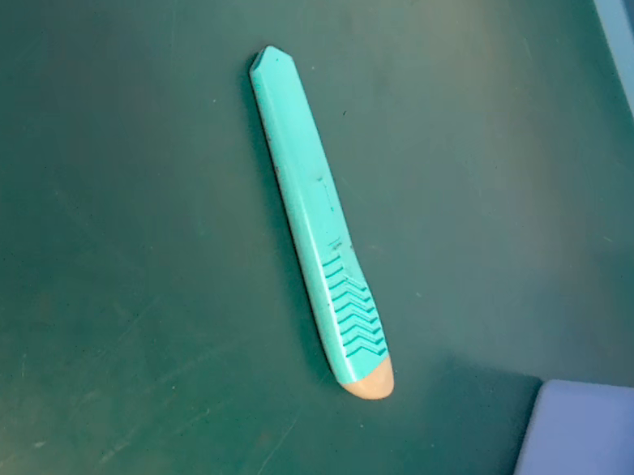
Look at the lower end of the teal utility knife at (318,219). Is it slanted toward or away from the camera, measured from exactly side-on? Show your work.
Ends: lower (369,401); upper (268,47)
Axis, upper to lower (right, down, forward): [0.28, 0.94, 0.19]
Result: away

